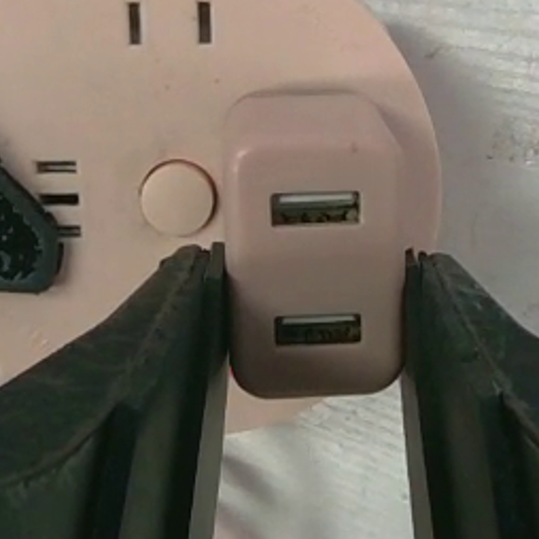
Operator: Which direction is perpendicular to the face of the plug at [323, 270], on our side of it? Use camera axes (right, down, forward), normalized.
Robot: (-0.04, 0.28, -0.96)
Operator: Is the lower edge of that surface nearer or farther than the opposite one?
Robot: Farther
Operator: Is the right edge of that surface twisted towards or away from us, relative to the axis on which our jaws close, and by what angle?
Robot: Away by 1°
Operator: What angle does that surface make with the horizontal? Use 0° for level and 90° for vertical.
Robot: 27°
